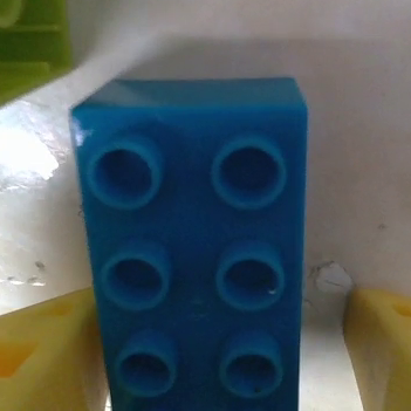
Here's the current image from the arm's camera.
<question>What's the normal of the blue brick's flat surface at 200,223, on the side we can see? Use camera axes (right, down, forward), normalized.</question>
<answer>[-0.04, 0.45, -0.89]</answer>
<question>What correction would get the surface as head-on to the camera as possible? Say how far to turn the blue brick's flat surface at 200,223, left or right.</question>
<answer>Turn it 3° right</answer>
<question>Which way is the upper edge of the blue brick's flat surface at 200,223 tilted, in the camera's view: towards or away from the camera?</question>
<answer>Towards the camera</answer>
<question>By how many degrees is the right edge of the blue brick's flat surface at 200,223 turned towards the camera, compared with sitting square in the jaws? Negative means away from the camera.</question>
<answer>-1</answer>
